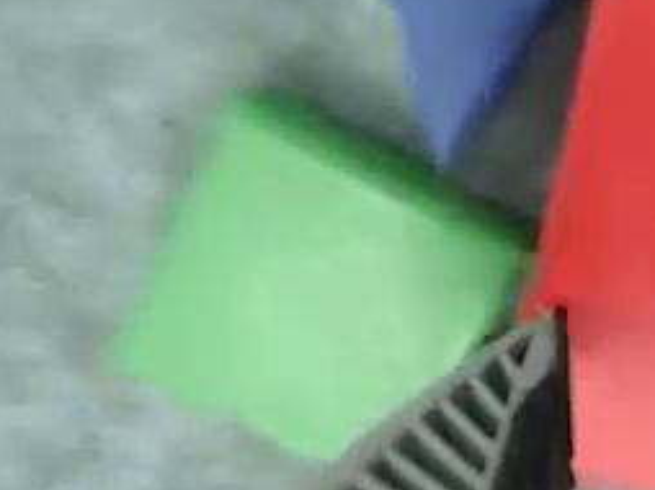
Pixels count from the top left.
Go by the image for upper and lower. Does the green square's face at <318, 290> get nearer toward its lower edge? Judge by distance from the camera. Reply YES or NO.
NO
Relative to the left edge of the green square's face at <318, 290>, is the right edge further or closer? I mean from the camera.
Closer.
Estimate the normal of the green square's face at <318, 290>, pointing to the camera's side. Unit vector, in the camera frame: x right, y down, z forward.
[-0.34, 0.28, -0.90]
